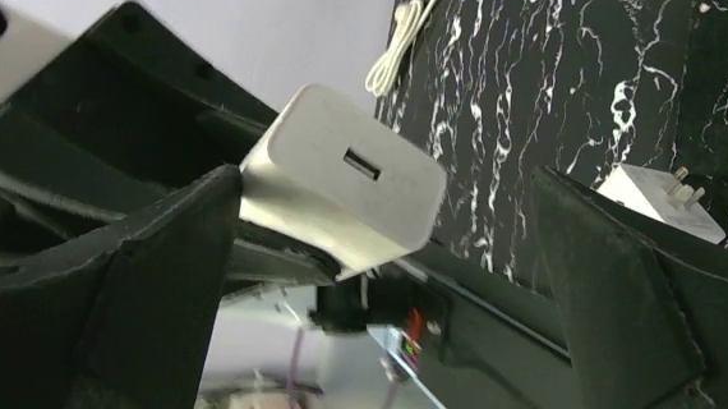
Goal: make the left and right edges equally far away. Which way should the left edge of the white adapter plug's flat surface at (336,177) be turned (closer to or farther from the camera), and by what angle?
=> Turn it 22° farther from the camera.
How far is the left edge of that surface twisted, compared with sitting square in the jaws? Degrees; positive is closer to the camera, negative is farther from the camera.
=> 28
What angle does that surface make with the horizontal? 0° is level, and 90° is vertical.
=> 90°.
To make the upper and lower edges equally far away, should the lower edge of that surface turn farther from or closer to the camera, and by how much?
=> Turn it 16° farther from the camera.
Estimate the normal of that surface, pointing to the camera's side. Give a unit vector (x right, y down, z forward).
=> x=0.41, y=-0.21, z=-0.89
